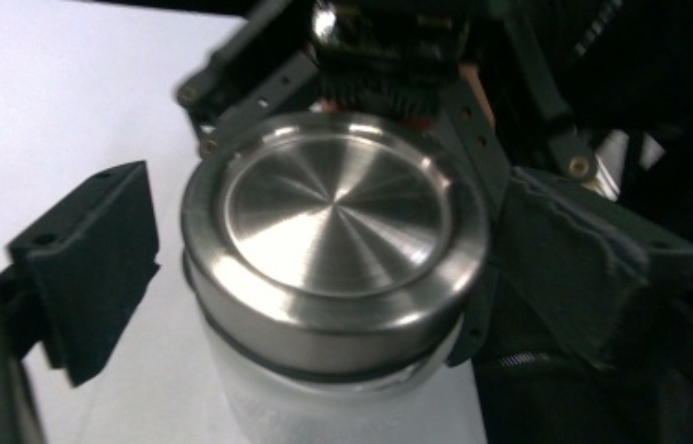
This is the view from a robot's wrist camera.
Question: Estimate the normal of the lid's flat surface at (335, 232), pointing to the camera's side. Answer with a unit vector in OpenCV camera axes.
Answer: (0.10, -0.61, -0.78)

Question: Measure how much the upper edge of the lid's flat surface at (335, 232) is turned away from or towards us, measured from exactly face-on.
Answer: Away by 37°

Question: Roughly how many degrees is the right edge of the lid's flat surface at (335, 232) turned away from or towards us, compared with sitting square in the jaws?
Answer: Away by 1°

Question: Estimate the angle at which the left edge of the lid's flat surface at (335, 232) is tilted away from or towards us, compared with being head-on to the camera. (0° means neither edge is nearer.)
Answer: Towards by 6°

